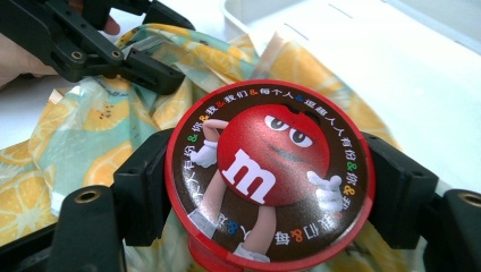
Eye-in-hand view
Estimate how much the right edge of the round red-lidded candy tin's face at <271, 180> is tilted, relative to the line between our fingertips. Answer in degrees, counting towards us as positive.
0
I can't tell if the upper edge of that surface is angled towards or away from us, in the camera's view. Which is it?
away
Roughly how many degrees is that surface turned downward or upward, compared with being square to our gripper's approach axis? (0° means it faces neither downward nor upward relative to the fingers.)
up by 45°
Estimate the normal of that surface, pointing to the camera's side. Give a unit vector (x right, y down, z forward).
(0.01, -0.46, -0.89)
